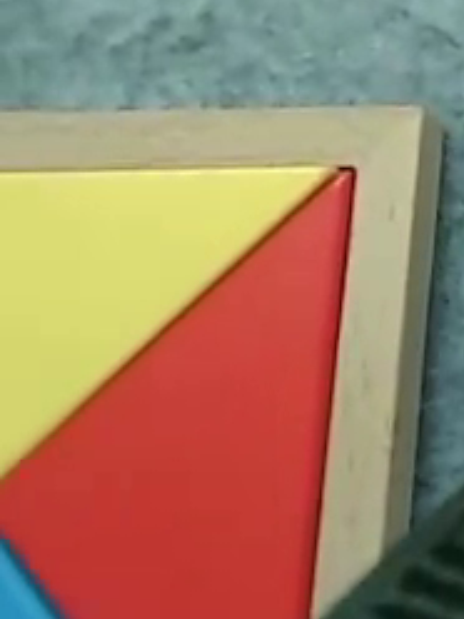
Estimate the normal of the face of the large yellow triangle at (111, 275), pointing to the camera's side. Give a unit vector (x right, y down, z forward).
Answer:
(-0.50, -0.13, -0.85)
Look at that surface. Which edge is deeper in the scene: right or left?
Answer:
The left edge.
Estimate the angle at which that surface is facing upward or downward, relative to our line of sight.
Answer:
11 degrees upward.
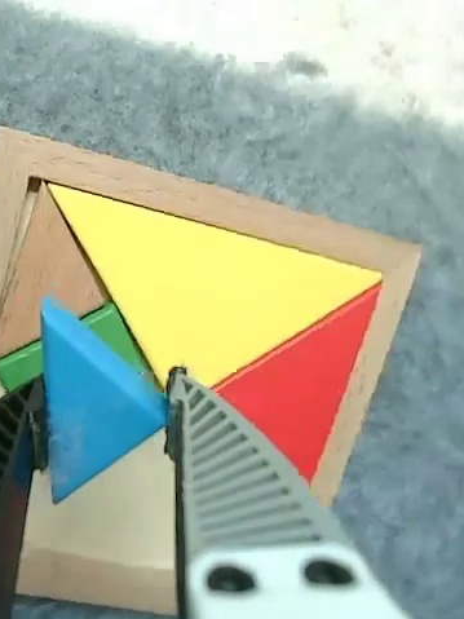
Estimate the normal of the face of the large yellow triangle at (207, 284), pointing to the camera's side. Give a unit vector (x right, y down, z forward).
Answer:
(0.37, 0.16, -0.92)
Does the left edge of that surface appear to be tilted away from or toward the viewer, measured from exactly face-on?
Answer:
Toward the viewer.
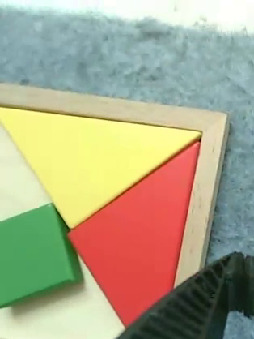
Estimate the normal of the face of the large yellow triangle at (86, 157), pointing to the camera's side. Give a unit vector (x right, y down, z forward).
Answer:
(-0.41, -0.21, -0.89)
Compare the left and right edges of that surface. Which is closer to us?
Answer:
The right edge.
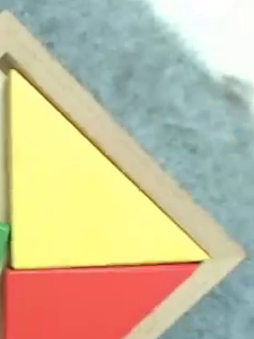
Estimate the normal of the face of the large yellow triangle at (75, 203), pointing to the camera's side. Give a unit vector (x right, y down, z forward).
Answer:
(0.34, -0.03, -0.94)
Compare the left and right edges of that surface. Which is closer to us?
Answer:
The left edge.
